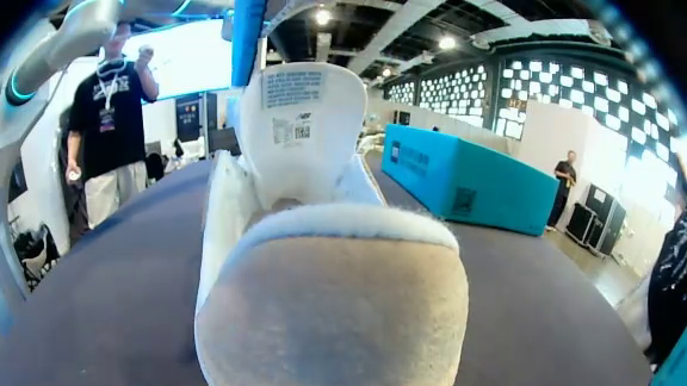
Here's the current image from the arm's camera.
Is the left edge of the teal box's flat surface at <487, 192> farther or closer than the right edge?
Closer
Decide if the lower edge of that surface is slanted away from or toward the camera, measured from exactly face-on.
Away from the camera
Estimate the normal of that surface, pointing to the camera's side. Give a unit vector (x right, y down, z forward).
x=0.14, y=0.30, z=-0.94
